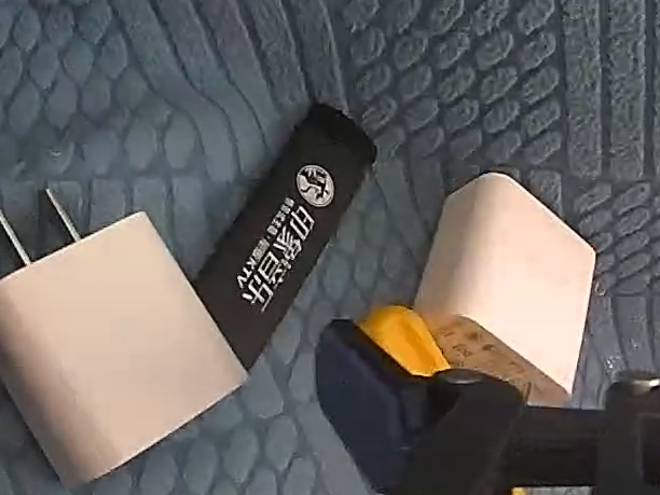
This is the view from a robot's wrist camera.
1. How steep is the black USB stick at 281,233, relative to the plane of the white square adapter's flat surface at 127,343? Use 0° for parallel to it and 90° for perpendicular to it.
2°
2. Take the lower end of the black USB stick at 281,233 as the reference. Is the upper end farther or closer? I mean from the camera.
farther
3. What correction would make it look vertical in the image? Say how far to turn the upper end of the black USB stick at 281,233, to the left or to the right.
turn it 30° to the left
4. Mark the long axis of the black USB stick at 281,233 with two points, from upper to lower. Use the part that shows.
346,115 and 213,349
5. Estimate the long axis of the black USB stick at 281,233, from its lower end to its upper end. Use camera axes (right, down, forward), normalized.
x=0.38, y=-0.74, z=0.56
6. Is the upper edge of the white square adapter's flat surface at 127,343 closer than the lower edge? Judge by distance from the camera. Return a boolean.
false
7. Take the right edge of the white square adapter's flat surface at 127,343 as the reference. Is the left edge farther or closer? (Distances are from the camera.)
closer
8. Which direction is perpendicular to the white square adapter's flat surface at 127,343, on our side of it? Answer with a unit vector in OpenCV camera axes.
x=0.54, y=-0.35, z=-0.76
